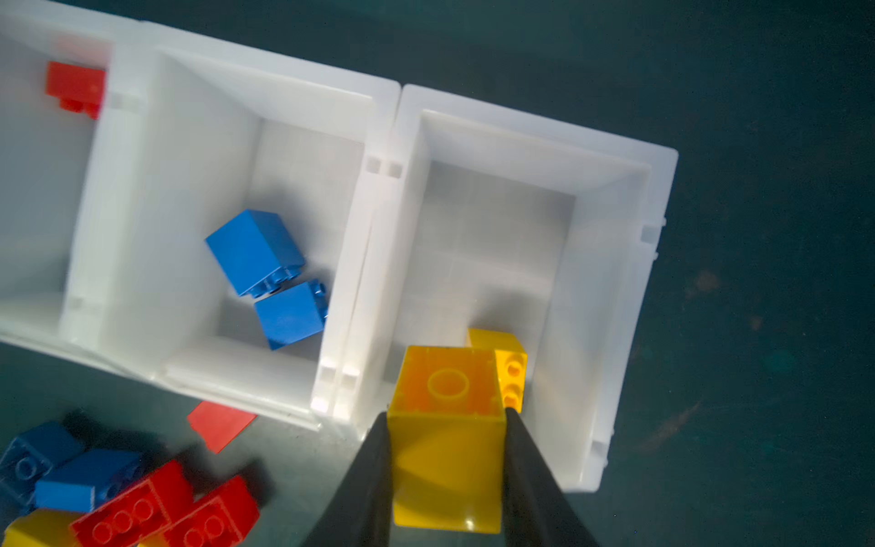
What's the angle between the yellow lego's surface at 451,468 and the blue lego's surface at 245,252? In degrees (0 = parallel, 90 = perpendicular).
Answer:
8°
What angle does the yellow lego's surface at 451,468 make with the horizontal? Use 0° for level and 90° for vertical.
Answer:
8°
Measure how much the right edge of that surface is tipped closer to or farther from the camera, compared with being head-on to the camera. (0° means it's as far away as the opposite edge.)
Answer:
closer by 3°
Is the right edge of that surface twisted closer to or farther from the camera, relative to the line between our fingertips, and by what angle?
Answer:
closer by 5°
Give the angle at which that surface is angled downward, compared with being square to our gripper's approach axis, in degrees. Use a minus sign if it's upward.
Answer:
-18
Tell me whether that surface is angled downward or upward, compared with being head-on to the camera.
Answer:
down
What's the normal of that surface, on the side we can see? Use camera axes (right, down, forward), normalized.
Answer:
x=-0.08, y=0.20, z=-0.98
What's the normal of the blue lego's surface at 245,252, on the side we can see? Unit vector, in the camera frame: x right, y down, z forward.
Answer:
x=-0.04, y=0.08, z=-1.00
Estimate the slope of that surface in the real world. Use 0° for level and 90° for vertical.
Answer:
0°
